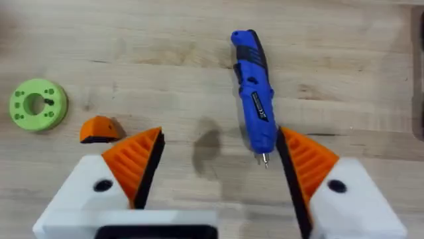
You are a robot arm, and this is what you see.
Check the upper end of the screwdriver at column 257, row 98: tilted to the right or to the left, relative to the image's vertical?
To the left.
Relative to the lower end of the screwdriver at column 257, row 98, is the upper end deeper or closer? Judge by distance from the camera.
Deeper.
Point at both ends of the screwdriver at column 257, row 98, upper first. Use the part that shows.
column 246, row 28 and column 267, row 167
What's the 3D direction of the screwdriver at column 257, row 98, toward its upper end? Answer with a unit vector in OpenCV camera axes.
(-0.12, -0.98, 0.14)
